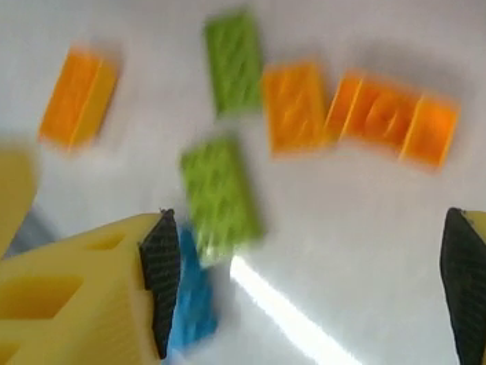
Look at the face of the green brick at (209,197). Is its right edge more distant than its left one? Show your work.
Normal (right, down, forward): [-0.40, -0.03, -0.92]
Result: no
